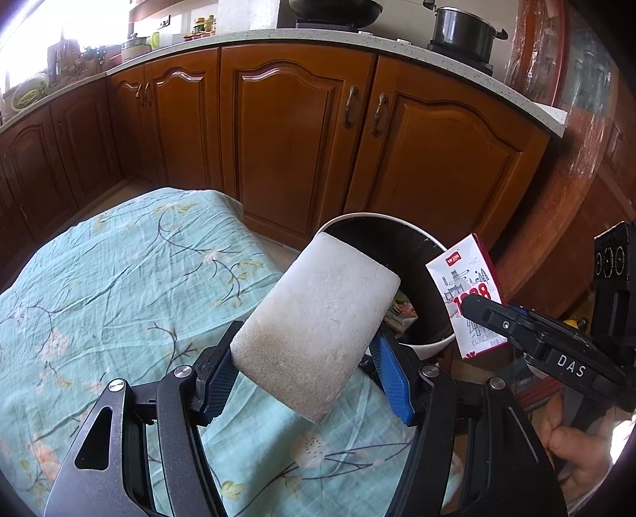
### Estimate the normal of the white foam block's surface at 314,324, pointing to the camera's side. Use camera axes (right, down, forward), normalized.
x=0.12, y=-0.54, z=-0.83

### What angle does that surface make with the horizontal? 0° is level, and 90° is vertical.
11°

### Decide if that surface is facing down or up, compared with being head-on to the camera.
up

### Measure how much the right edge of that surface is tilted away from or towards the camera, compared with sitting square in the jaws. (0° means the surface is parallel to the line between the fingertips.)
4° away from the camera

